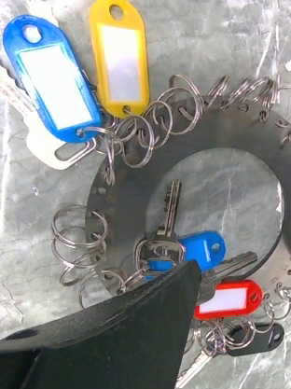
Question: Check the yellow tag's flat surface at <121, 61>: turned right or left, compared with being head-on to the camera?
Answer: right

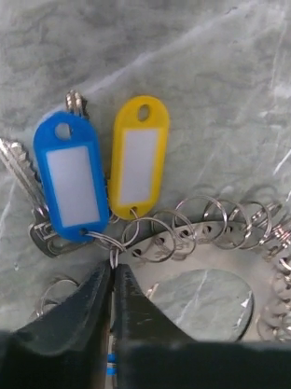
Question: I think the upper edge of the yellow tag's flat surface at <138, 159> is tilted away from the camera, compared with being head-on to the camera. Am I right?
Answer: no

